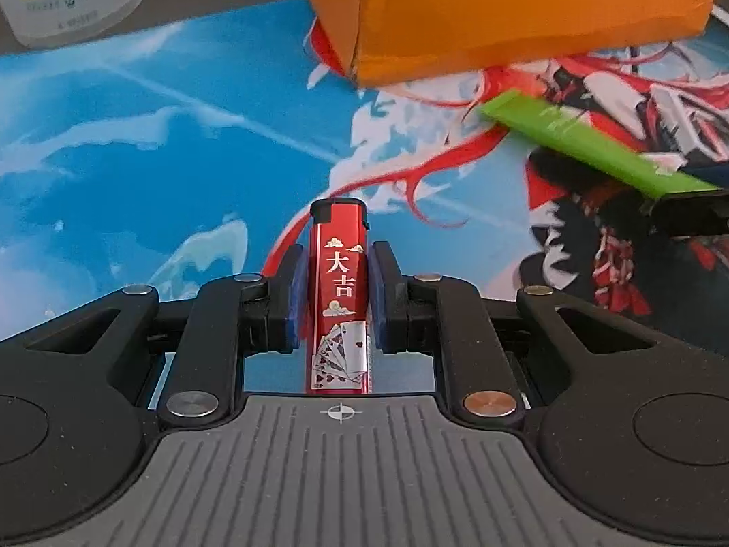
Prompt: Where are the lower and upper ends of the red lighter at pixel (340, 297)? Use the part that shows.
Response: (339, 395) and (341, 198)

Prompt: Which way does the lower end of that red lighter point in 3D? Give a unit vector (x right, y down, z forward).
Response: [0.01, 0.94, -0.35]

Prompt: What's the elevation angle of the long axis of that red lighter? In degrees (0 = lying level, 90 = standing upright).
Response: 10°

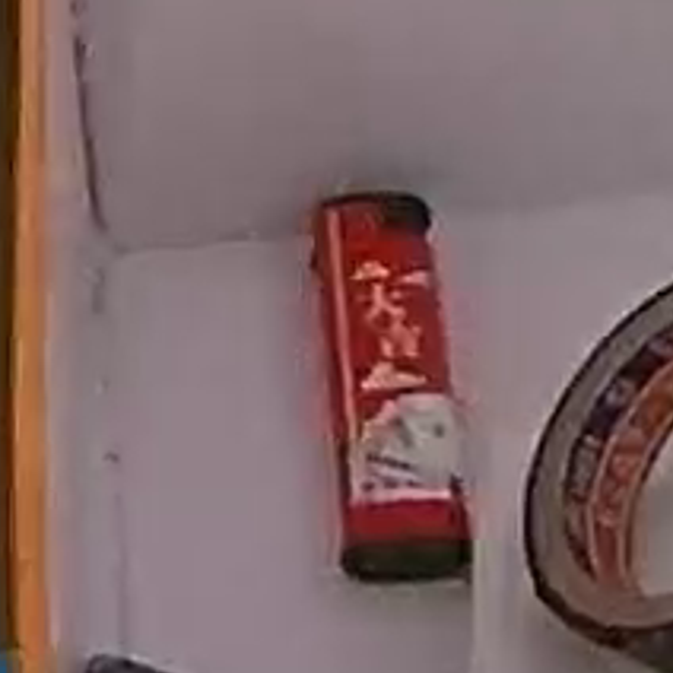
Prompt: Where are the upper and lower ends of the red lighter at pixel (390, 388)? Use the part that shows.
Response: (372, 192) and (408, 585)

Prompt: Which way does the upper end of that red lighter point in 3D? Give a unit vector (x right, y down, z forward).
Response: [-0.05, -0.71, 0.70]

